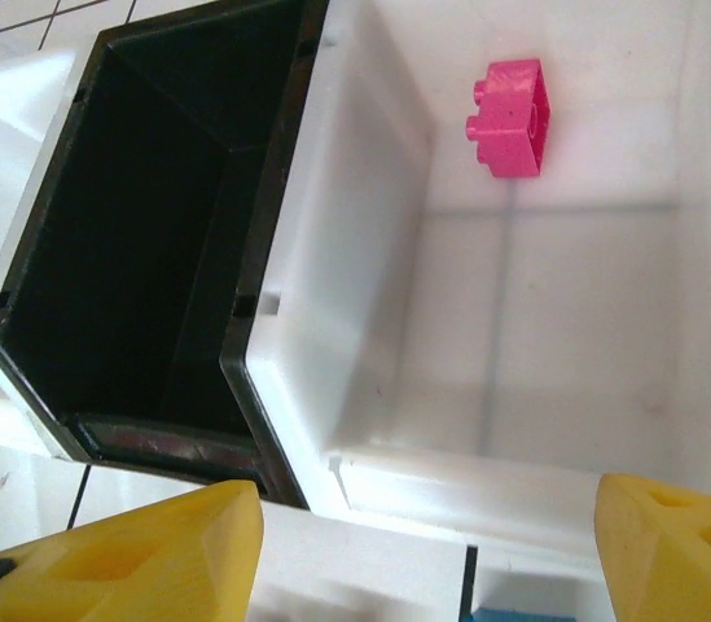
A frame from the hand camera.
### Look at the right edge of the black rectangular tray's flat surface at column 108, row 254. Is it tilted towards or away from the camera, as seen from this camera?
away

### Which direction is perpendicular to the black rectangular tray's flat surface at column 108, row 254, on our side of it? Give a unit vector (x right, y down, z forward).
x=0.85, y=0.03, z=-0.53

